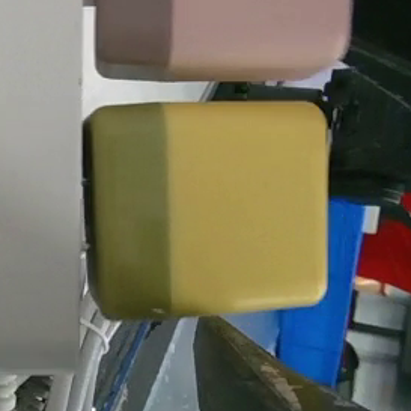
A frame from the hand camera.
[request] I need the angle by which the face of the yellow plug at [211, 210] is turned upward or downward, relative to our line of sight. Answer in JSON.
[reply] {"direction": "none", "degrees": 0}
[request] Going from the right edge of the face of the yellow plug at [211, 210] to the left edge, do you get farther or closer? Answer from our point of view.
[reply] closer
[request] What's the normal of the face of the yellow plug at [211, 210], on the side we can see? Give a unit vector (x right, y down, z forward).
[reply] (0.30, -0.01, -0.95)
